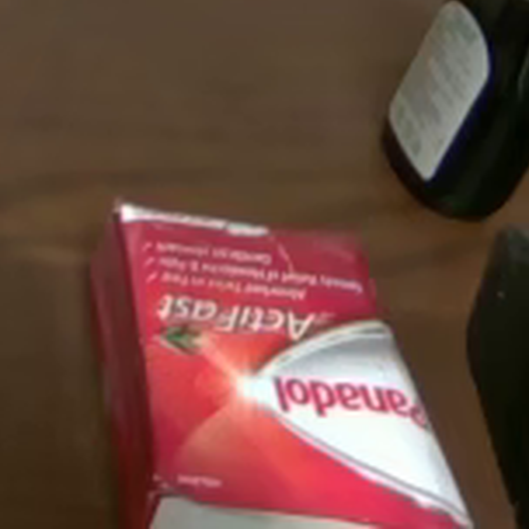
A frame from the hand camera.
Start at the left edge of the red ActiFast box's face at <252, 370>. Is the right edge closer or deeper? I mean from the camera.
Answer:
Deeper
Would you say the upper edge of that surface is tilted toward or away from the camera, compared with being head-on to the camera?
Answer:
Away
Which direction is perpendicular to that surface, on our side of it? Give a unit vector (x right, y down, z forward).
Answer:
x=0.32, y=-0.65, z=-0.69
